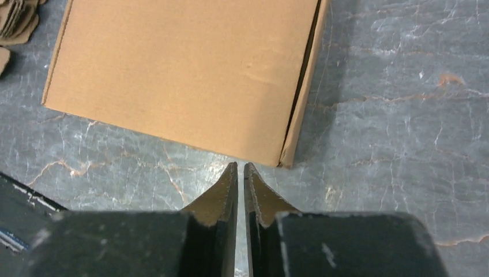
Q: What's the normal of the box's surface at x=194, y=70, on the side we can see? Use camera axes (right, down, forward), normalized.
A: (-0.25, -0.11, -0.96)
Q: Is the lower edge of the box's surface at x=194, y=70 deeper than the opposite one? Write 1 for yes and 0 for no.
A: 0
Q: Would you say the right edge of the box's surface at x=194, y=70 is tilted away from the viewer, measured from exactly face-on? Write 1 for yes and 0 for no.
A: 0
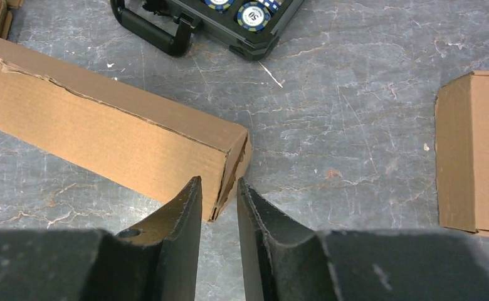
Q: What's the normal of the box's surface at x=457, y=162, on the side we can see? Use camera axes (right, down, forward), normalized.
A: (-0.99, -0.09, -0.06)
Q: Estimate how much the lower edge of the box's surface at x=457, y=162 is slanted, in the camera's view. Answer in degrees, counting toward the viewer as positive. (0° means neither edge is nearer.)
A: 7
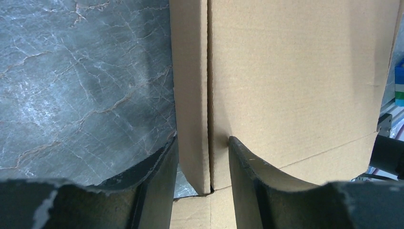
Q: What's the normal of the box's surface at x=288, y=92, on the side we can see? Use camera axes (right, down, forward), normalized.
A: (0.47, 0.20, -0.86)
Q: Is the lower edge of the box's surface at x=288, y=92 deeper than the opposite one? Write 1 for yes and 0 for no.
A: 1
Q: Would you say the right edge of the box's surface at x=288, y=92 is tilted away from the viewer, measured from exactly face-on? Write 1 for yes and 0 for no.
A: 1
